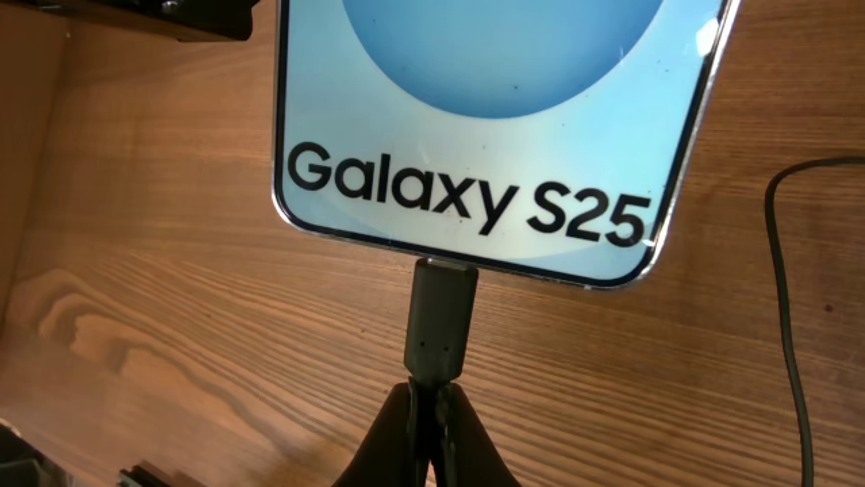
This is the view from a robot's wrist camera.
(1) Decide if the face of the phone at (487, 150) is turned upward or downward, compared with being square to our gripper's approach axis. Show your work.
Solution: Normal (right, down, forward): (-0.21, 0.25, -0.95)
Fingers: (0.00, -0.42, 0.91)
Result: upward
